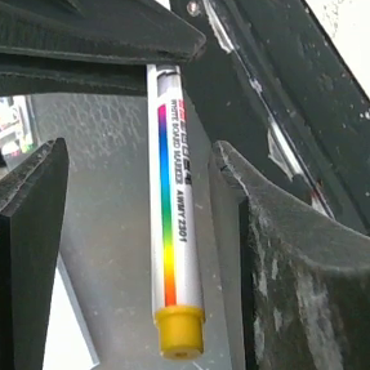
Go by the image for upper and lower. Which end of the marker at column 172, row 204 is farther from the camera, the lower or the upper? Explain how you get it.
Ends: lower column 181, row 359; upper column 164, row 65
Axis, upper to lower (right, down, forward): [0.06, 0.79, -0.60]
Result: Upper.
